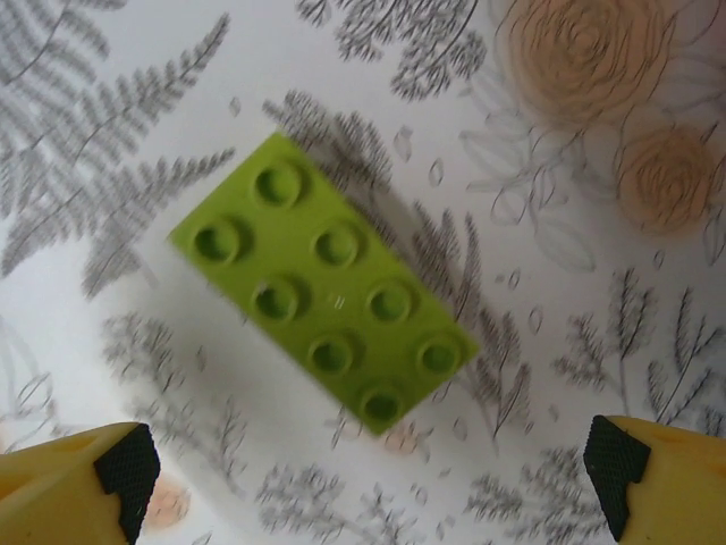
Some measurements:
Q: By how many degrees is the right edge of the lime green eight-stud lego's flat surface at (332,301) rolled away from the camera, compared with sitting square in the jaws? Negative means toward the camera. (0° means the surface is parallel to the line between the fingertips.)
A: 6
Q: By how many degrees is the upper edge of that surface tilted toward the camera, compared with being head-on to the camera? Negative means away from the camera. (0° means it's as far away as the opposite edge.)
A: 16
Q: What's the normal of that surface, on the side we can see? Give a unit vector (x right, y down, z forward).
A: (0.10, 0.21, -0.97)
